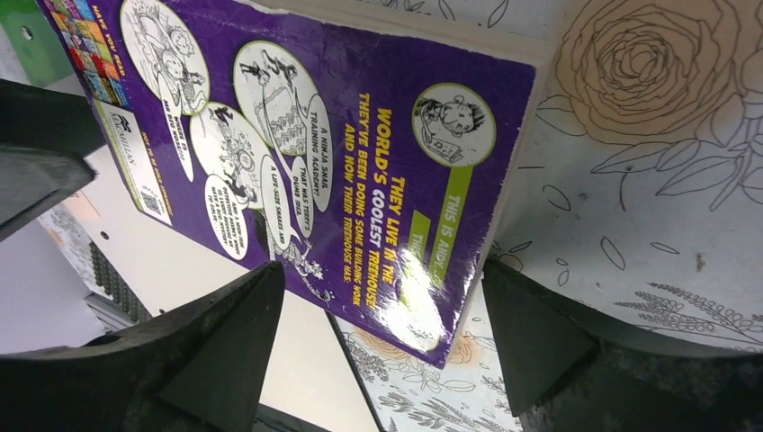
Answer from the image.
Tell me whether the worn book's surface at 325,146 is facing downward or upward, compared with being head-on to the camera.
Down

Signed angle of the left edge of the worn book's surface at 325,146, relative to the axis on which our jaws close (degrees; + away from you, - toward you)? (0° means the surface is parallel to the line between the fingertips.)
28

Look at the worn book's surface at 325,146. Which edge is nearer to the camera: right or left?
Right

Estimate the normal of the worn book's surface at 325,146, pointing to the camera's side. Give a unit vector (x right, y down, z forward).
(-0.48, 0.53, -0.70)

